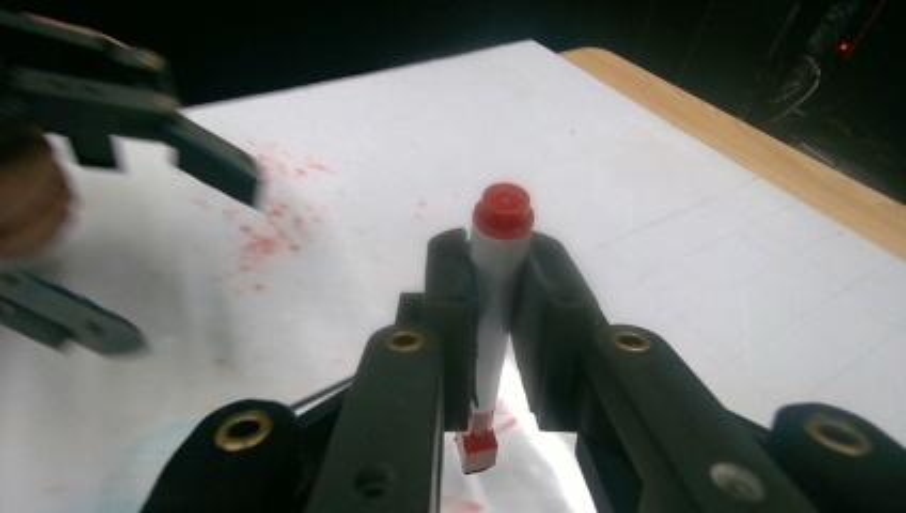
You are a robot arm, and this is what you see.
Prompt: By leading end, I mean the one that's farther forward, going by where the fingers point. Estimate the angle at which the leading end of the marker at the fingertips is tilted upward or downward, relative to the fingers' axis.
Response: down by 69 deg

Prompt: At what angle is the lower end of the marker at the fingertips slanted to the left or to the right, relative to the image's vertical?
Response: left by 6 deg

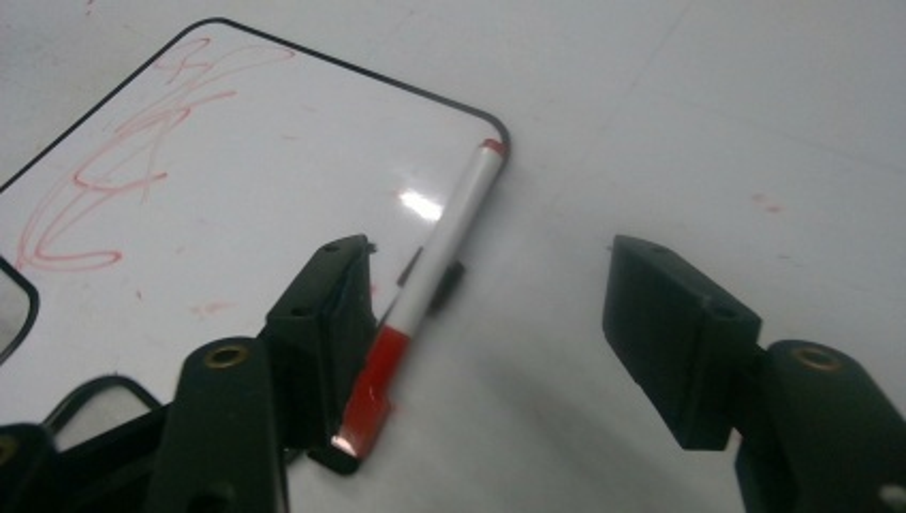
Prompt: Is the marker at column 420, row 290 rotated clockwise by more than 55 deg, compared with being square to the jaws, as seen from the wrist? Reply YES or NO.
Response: NO

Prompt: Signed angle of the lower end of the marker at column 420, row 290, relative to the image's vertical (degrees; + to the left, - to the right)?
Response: 27

